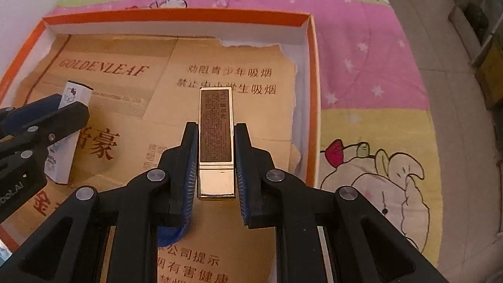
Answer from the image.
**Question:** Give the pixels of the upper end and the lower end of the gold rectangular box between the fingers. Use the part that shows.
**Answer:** (x=214, y=87) and (x=216, y=198)

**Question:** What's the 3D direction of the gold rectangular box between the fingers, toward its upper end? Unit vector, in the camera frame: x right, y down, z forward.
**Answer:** (-0.08, -0.96, 0.27)

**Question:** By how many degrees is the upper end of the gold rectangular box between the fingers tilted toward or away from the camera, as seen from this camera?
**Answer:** Away from the camera by 17°

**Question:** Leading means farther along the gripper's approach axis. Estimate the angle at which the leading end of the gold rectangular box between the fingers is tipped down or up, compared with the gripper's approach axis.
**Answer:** Up by 41°

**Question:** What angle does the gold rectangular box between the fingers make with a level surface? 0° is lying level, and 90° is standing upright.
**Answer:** 3°

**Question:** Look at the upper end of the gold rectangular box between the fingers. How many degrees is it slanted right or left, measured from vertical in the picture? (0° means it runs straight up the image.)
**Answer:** Left by 1°

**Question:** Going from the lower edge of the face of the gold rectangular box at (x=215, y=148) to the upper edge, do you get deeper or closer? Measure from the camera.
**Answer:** Deeper

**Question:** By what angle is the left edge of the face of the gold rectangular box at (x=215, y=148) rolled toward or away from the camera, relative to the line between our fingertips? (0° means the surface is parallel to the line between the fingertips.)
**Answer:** Away from the camera by 5°

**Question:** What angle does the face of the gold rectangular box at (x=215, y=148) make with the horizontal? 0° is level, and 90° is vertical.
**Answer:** 5°

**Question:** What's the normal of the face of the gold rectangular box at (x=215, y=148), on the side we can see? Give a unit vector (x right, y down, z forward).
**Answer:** (0.04, -0.28, -0.96)

